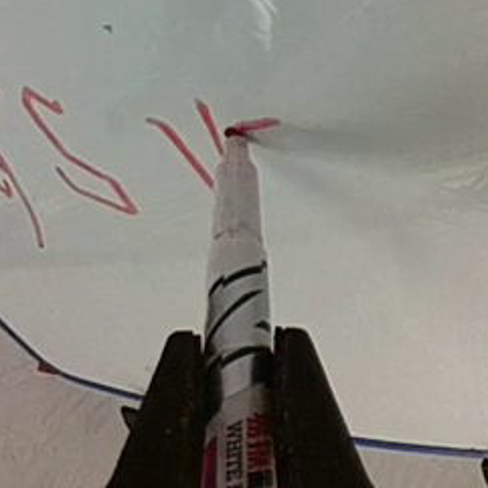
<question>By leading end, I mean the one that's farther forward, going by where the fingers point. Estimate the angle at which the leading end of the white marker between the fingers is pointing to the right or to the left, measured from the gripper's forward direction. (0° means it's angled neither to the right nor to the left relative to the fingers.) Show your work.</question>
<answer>Ends: upper <238, 122>; lower <238, 487>
Axis, lower to upper (right, down, forward): x=-0.01, y=-0.61, z=0.79
Fingers: x=0.00, y=-0.72, z=0.69
Result: 0°</answer>
